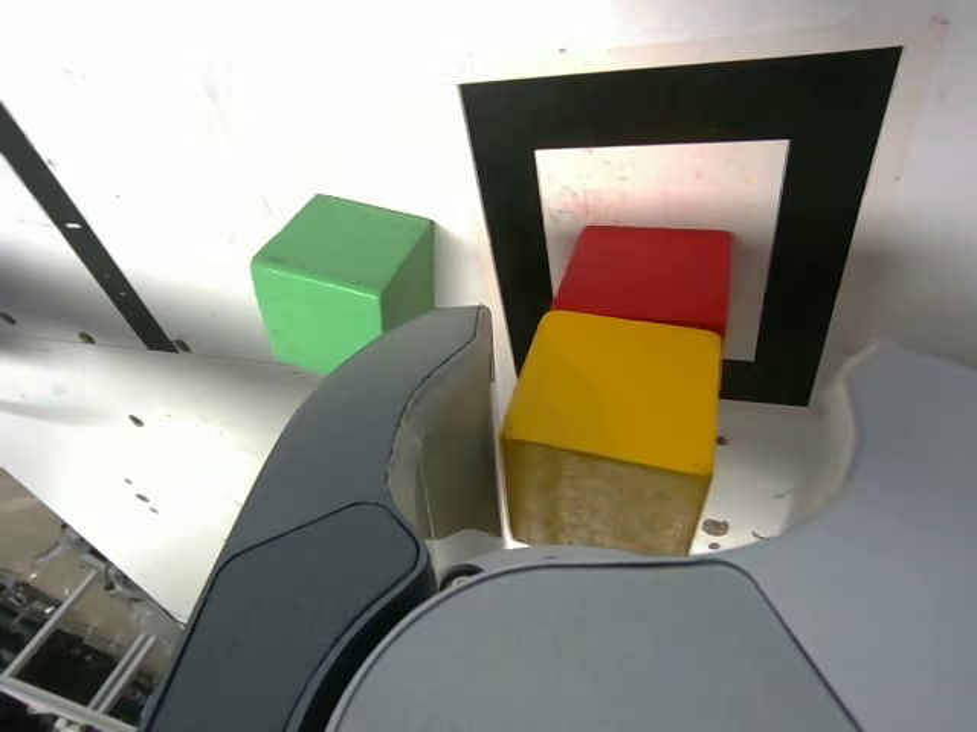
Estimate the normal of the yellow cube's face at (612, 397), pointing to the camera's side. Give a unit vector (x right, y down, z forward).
(-0.11, -0.70, -0.70)
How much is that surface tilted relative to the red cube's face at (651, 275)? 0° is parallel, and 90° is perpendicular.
3 deg
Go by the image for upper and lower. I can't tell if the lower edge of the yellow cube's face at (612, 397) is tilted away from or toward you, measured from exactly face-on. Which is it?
toward
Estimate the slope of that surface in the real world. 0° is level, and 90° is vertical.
89 deg
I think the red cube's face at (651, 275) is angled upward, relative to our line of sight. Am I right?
yes
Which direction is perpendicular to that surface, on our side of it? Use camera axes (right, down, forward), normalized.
(-0.12, -0.73, -0.67)
